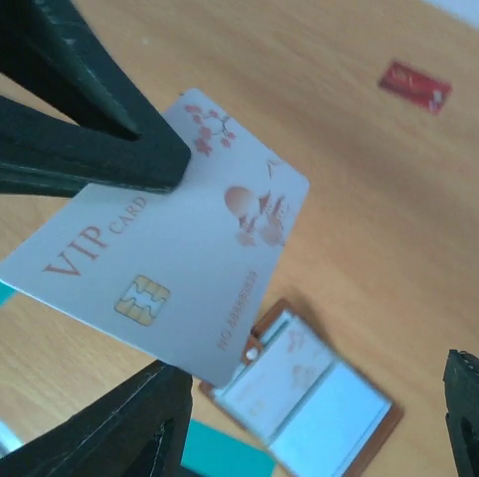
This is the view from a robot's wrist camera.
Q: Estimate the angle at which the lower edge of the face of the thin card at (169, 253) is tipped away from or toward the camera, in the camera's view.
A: toward the camera by 22 degrees
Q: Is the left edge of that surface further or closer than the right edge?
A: closer
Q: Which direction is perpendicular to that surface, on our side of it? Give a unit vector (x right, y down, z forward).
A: (0.44, -0.39, -0.81)
